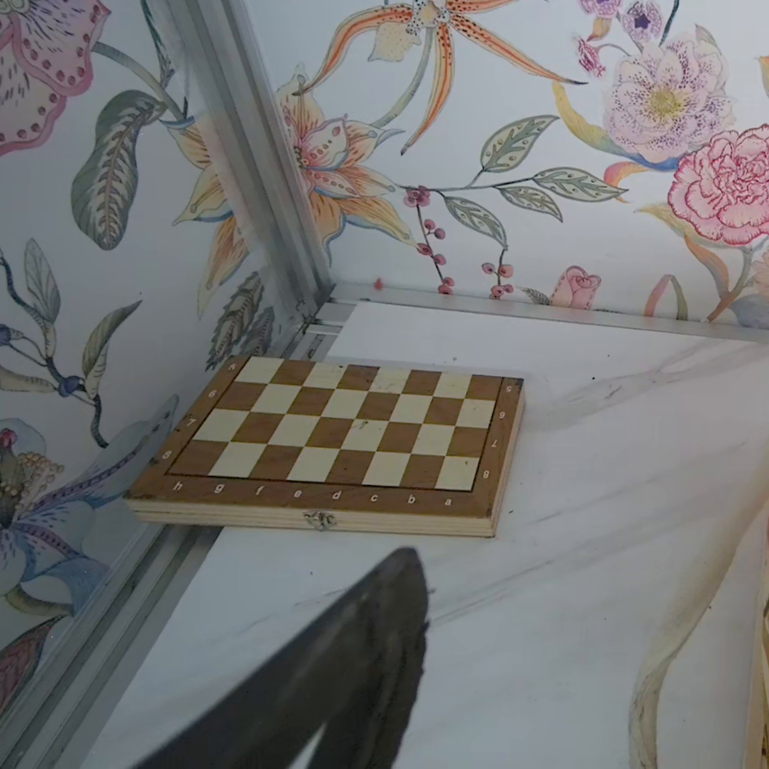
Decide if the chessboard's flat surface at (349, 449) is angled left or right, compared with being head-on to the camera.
Left.
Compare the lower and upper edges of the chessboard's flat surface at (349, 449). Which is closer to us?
The lower edge.
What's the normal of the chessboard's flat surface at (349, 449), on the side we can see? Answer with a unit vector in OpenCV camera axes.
[-0.20, -0.61, -0.76]
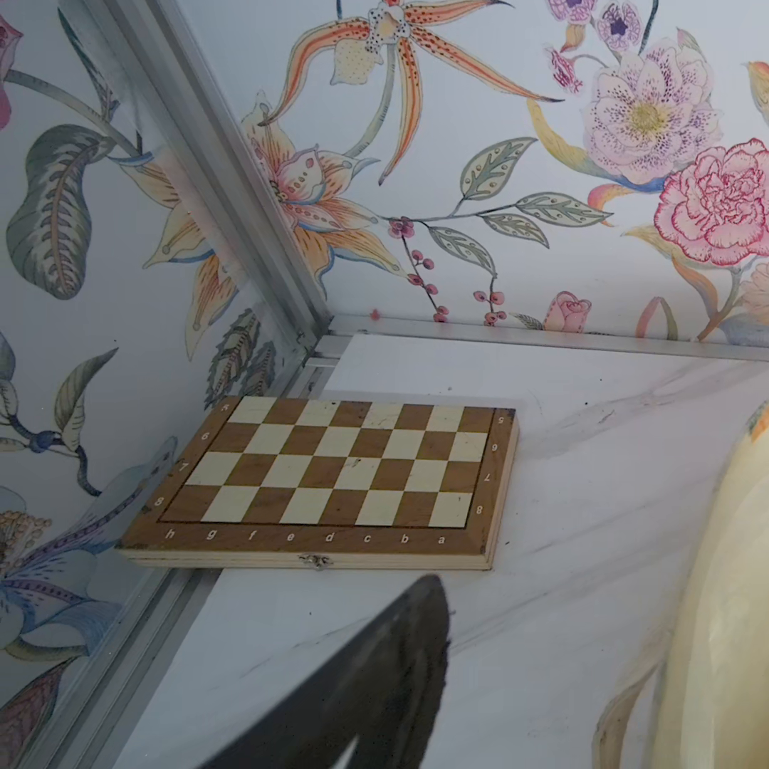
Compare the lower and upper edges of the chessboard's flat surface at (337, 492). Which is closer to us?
The lower edge.
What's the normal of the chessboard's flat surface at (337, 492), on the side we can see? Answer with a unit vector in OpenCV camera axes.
[-0.28, -0.60, -0.75]
